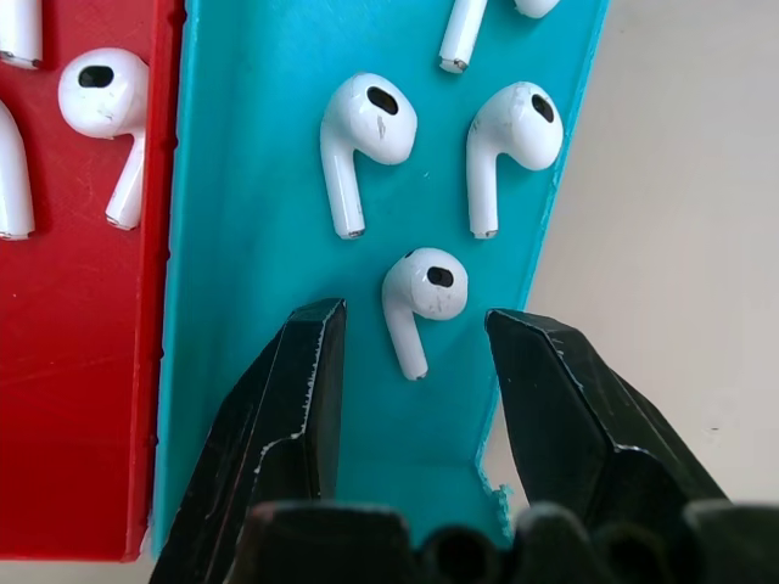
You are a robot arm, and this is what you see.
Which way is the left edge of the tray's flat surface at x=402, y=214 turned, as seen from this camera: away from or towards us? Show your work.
Normal (right, down, forward): (0.15, 0.24, -0.96)
Result: towards us
